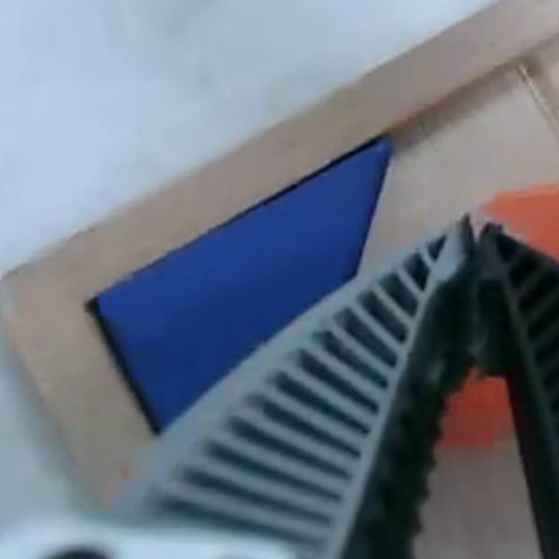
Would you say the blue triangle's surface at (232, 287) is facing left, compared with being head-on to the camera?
yes

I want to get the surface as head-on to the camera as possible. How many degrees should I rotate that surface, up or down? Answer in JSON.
{"turn": "down", "degrees": 3}

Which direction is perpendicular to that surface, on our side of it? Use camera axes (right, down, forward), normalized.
(-0.11, -0.07, -0.99)

